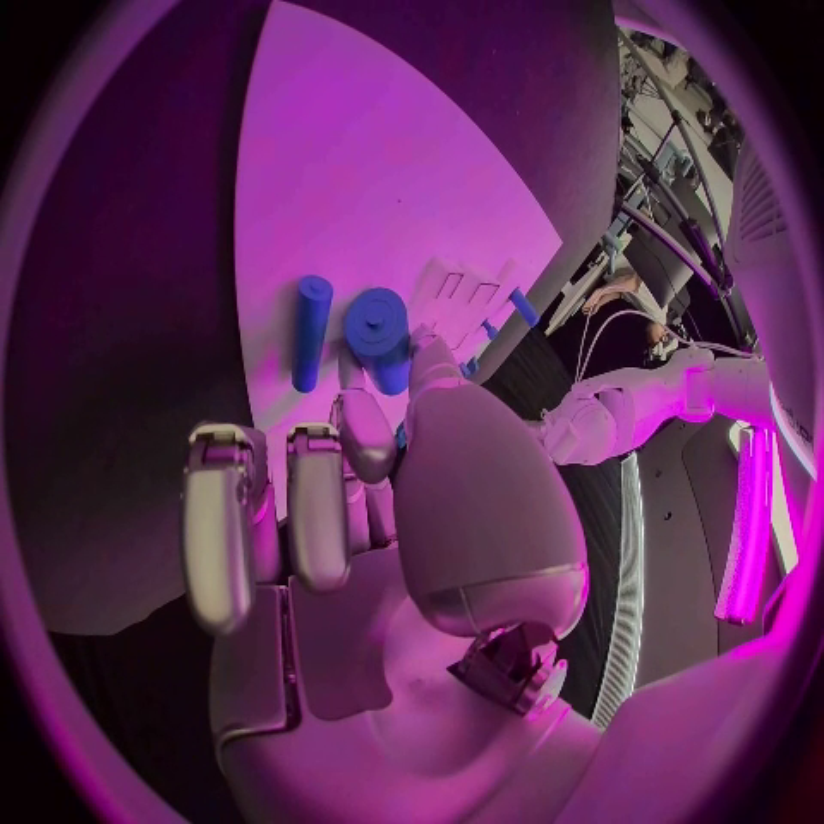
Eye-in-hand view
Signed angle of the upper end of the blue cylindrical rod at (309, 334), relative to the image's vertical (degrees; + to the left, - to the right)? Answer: -8
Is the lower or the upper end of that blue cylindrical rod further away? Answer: The lower end.
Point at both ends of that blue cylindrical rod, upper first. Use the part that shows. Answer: (318, 276) and (302, 392)
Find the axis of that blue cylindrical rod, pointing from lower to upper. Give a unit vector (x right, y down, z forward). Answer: (0.43, -0.55, -0.71)
